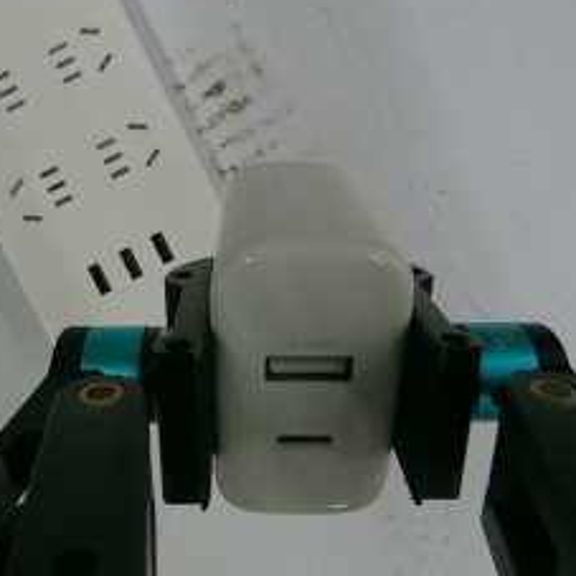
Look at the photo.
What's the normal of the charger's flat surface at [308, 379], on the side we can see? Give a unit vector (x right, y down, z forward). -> [0.10, 0.37, -0.92]
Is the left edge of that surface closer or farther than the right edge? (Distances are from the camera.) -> closer
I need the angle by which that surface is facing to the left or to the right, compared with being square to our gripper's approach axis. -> 0 deg
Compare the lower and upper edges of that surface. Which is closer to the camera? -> the upper edge
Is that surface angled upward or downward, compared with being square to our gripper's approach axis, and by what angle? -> downward by 2 deg
